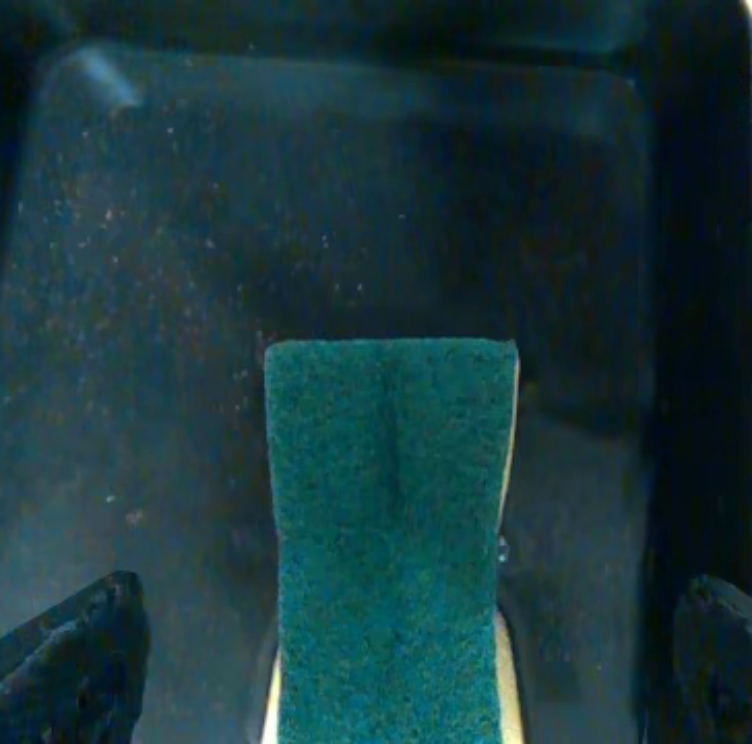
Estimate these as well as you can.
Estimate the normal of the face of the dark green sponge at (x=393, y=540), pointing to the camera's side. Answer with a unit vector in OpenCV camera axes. x=-0.03, y=-0.18, z=-0.98
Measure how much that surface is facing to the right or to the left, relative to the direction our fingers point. right by 2°
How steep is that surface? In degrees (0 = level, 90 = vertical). 1°
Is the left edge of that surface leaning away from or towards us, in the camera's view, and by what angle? 0°
